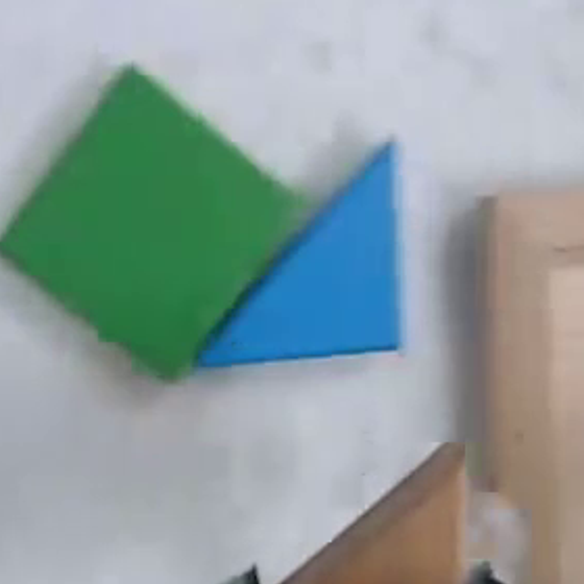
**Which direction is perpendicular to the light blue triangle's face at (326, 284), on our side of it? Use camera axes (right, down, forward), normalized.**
[0.09, -0.06, -0.99]

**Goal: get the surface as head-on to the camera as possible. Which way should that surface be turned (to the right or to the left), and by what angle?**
Turn it 7° left.

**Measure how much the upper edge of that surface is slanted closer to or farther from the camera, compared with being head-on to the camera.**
4° farther.

